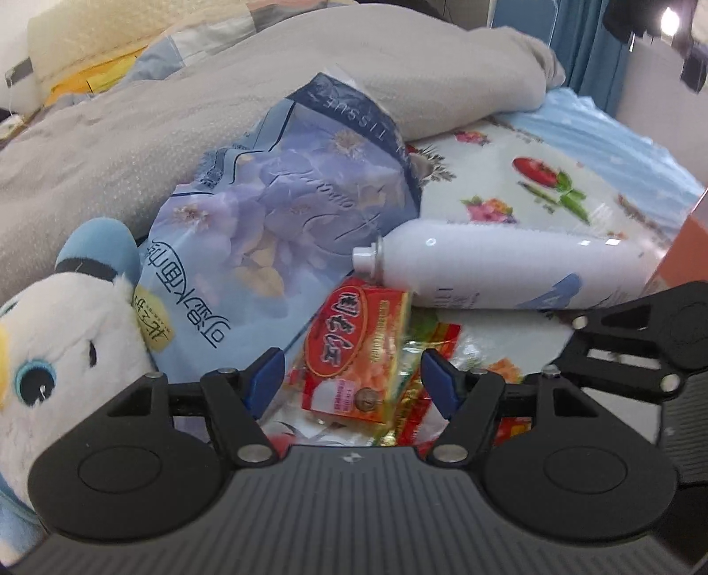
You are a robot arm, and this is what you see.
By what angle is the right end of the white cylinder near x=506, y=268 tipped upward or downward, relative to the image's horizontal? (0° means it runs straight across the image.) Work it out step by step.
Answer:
Ends: right x=654, y=280; left x=352, y=258
Result: 4° downward
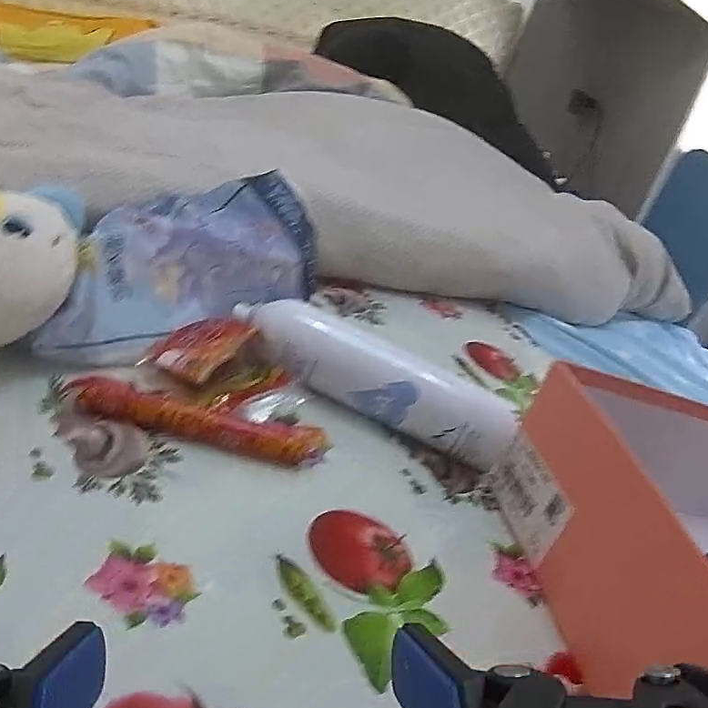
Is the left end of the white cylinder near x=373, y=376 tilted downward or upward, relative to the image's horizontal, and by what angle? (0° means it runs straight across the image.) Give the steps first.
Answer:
Ends: left x=238, y=303; right x=505, y=453
Result: 29° upward
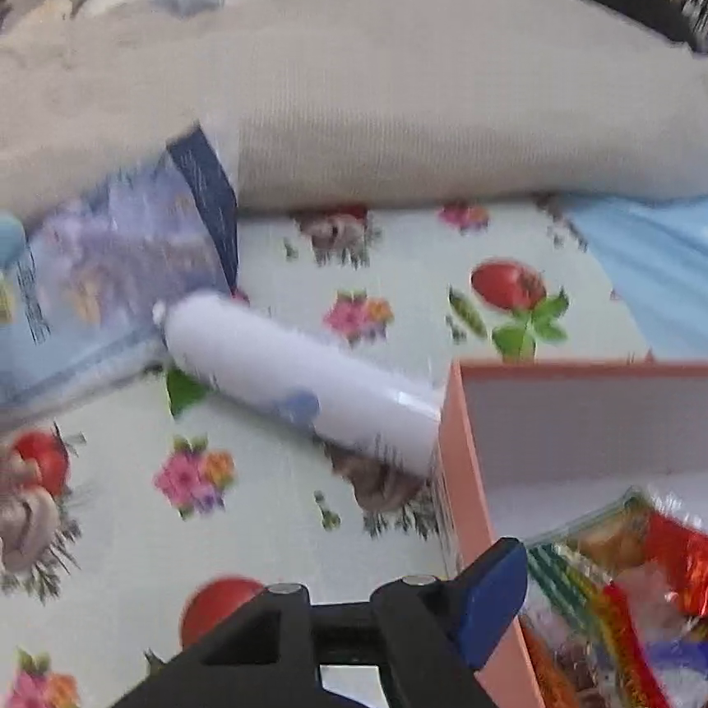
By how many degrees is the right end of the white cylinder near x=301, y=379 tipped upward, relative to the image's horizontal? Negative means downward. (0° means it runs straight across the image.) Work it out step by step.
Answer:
Ends: right x=443, y=444; left x=164, y=309
Result: -26
